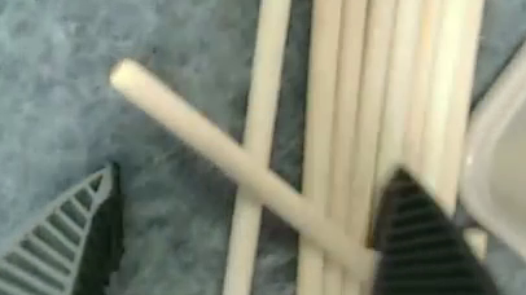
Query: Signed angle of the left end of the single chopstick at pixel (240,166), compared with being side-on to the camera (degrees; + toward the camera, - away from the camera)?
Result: 28
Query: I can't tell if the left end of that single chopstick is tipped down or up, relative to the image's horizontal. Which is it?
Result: Up
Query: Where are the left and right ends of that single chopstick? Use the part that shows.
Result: (116,65) and (374,275)
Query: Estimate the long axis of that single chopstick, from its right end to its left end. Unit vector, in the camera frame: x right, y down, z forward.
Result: (-0.68, -0.58, -0.45)
